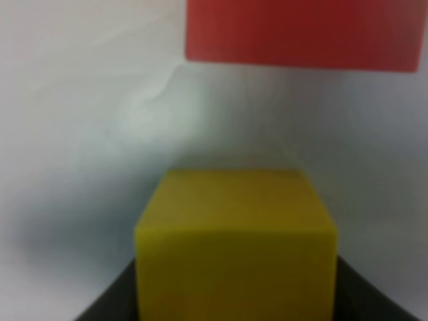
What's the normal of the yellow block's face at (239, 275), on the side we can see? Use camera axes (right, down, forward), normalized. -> [-0.01, 0.24, -0.97]
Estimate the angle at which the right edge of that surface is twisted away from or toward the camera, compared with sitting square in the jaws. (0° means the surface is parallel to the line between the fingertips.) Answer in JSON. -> {"direction": "toward", "degrees": 1}
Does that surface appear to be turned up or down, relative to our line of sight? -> down
